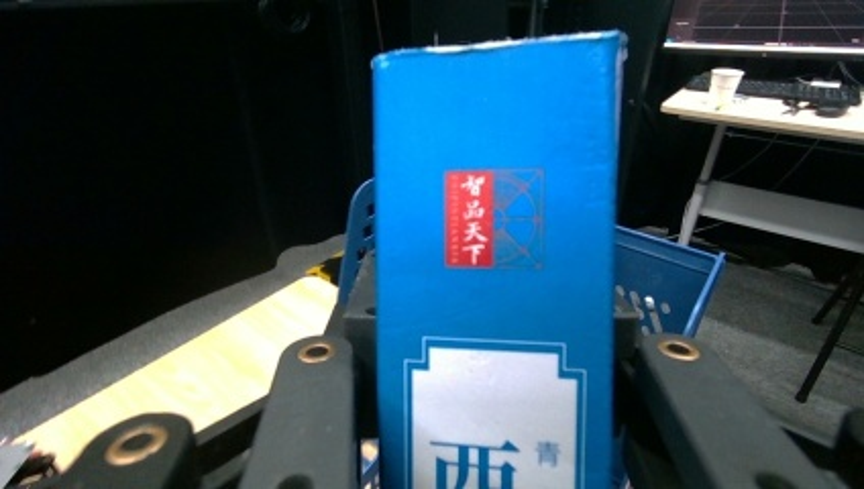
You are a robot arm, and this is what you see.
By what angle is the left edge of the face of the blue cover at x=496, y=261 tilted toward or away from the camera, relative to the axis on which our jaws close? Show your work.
Normal (right, down, forward): (-0.17, 0.13, -0.98)
Line between the fingertips: (1.00, 0.01, 0.01)
Result: Away by 10 degrees

